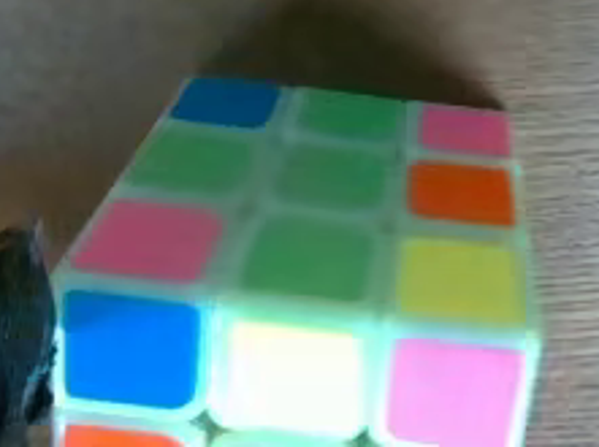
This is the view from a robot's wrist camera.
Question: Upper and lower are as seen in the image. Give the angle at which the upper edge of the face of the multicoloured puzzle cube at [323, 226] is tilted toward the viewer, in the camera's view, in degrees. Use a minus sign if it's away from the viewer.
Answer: -56

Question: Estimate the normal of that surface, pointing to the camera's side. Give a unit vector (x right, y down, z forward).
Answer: (0.05, -0.83, -0.56)

